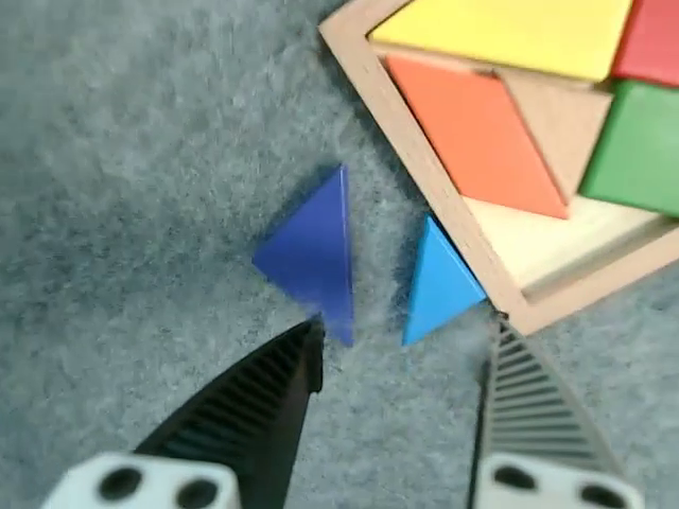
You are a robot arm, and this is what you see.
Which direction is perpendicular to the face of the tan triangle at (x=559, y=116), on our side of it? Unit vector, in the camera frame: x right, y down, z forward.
x=-0.13, y=0.25, z=-0.96
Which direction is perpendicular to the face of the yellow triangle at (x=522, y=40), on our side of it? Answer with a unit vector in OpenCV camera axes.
x=-0.11, y=0.27, z=-0.96
